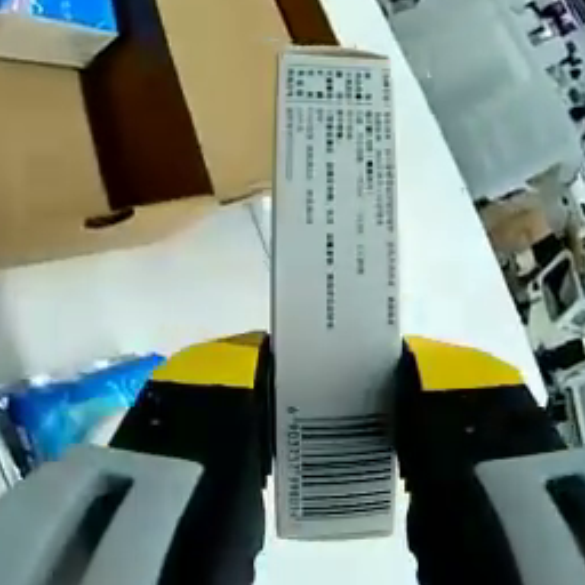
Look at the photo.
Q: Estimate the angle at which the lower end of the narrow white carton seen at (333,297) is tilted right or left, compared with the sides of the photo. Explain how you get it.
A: Ends: lower (333,539); upper (330,50)
Result: 0°
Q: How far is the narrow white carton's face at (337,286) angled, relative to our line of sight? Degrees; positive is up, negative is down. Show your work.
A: Normal (right, down, forward): x=0.07, y=0.10, z=-0.99
Result: -5
